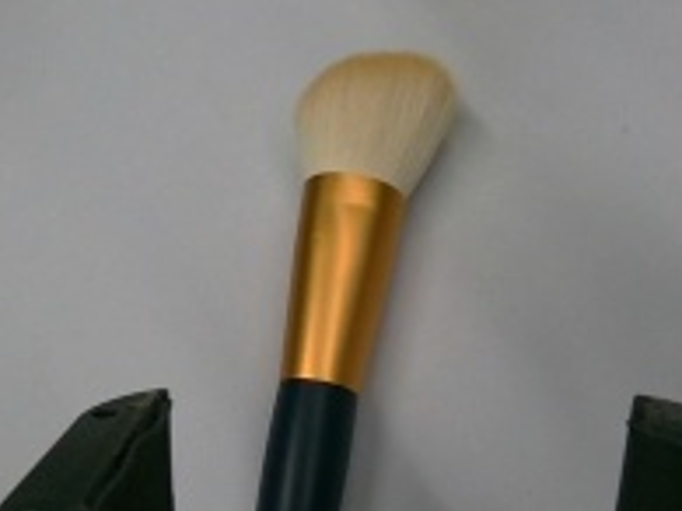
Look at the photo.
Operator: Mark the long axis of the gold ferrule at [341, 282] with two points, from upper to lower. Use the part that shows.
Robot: [359, 175] and [324, 384]
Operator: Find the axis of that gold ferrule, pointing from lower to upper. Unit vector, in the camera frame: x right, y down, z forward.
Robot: x=0.15, y=-0.93, z=0.34
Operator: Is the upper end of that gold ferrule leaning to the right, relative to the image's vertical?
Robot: yes
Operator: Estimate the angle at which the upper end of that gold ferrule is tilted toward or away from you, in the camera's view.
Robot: away by 18°
